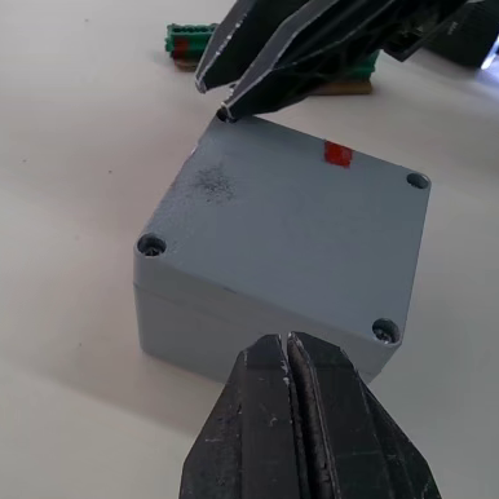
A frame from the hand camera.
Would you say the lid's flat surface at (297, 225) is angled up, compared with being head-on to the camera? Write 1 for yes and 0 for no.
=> 1
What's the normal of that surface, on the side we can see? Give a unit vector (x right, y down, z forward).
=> x=0.16, y=-0.61, z=-0.77
